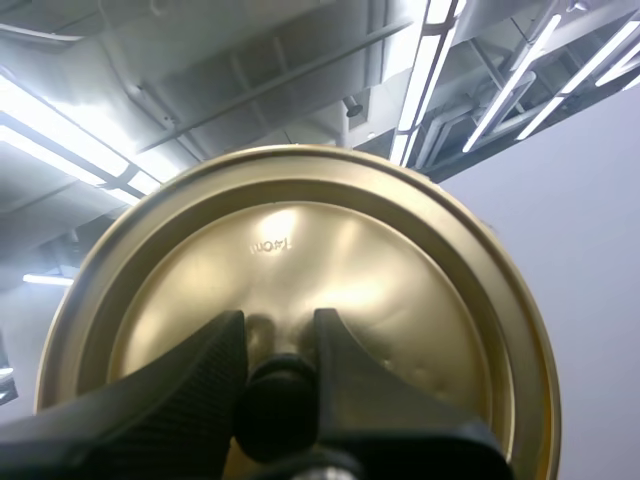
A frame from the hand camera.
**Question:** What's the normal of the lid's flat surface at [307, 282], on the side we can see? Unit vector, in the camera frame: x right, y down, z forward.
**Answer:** [-0.05, -0.13, -0.99]

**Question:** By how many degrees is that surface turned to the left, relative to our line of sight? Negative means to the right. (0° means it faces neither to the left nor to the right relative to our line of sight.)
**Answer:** 5

